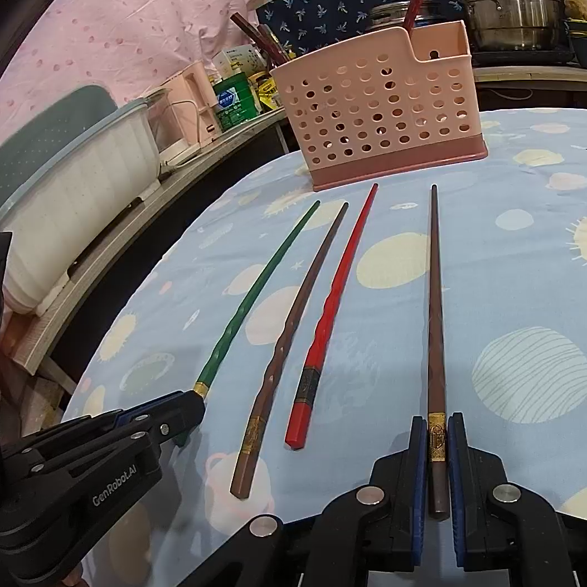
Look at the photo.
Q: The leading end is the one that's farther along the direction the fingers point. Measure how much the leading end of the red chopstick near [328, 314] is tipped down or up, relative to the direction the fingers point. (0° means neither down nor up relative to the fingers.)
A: 35° up.
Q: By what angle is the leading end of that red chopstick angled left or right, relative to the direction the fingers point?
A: 1° right.
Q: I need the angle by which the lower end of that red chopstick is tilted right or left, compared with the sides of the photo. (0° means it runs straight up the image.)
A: 18° left.
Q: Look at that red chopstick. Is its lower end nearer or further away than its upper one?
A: Nearer.
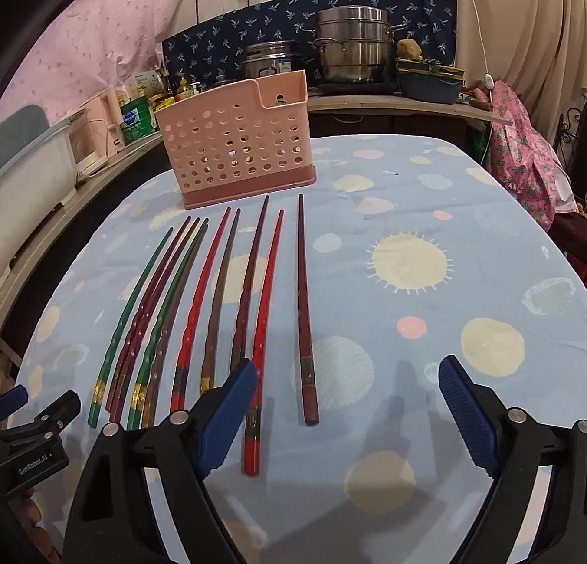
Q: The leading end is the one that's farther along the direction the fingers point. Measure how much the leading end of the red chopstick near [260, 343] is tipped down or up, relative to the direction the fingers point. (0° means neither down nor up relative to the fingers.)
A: 33° up.
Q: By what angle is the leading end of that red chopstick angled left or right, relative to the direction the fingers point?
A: 6° left.
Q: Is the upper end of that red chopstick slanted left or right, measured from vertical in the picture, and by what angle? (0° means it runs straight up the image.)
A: 6° right.
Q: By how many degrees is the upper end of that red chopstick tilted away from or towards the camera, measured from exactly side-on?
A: 40° away.
